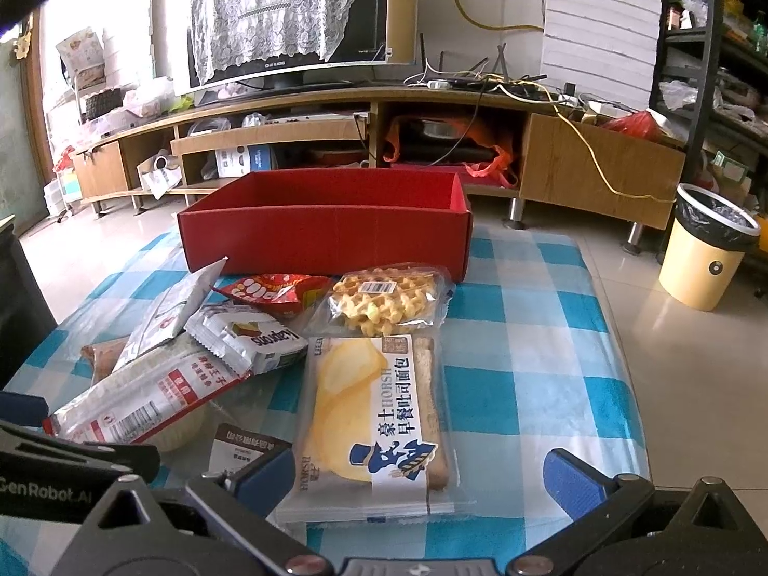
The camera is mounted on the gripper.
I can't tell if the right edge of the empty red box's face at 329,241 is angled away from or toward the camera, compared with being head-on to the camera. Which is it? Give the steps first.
Normal (right, down, forward): [-0.12, 0.48, -0.87]
Result: toward
